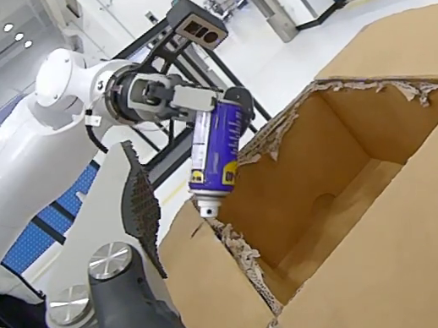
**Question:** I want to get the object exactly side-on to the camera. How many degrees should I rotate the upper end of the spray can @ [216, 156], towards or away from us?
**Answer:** turn it away from us by 6 deg

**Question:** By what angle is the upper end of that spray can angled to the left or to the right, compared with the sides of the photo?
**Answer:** to the right by 9 deg

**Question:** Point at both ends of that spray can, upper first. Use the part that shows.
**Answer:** [226, 98] and [206, 217]

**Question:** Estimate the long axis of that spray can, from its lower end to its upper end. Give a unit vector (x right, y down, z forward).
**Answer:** [0.12, -0.99, -0.11]

